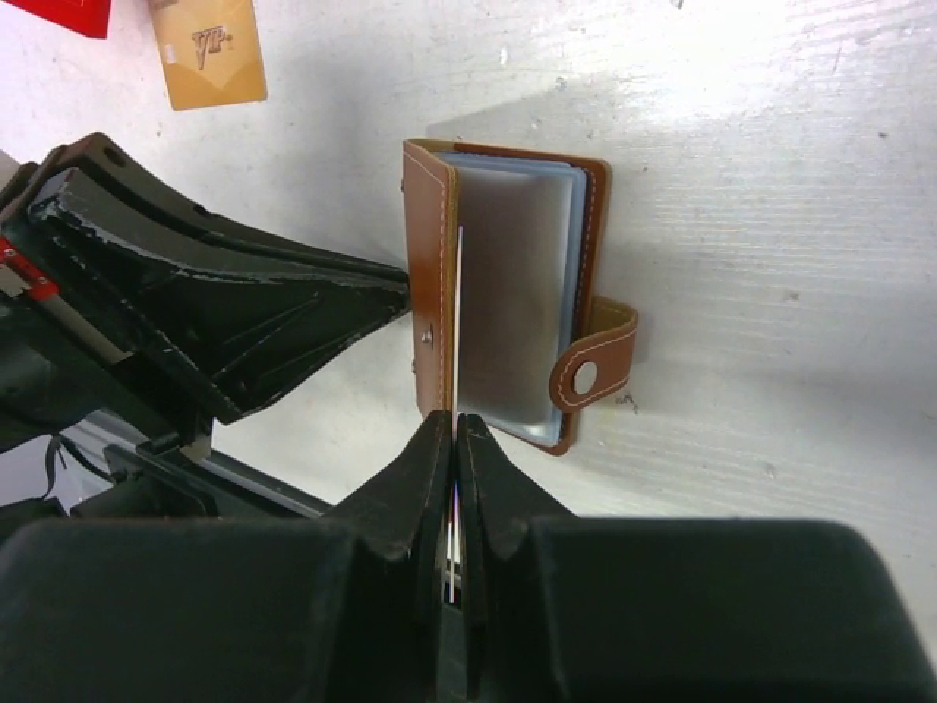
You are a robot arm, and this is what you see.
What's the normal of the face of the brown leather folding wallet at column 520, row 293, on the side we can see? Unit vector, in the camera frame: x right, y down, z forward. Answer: [-0.52, 0.37, -0.77]
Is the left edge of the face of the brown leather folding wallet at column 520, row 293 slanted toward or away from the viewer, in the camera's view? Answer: away from the viewer
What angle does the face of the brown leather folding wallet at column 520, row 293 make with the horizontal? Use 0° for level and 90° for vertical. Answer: 6°
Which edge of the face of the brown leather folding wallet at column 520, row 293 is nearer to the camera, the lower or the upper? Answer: the upper edge
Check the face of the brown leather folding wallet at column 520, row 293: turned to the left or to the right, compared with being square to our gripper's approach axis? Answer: to the left
